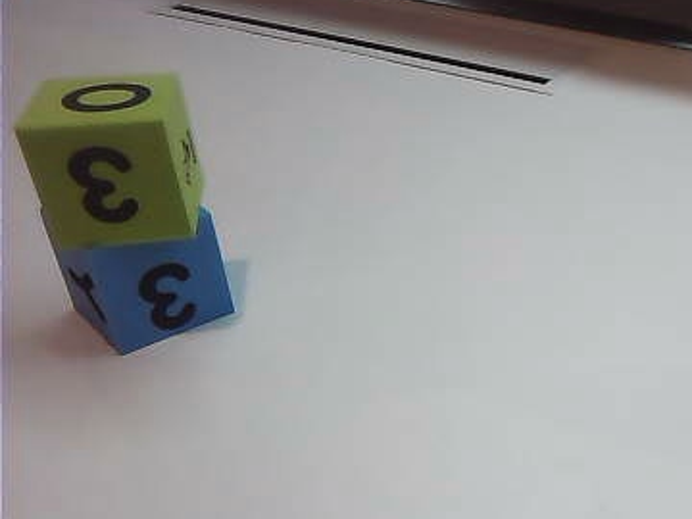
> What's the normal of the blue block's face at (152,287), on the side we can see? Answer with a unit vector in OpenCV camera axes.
x=0.47, y=0.37, z=-0.80
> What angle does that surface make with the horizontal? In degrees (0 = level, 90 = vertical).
89 degrees.
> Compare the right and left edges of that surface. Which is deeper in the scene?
The right edge.
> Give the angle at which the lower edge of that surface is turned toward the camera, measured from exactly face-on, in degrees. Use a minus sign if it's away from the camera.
-24
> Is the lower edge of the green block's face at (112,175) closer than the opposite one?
No.
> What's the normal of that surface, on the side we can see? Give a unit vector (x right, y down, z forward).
x=0.13, y=0.51, z=-0.85
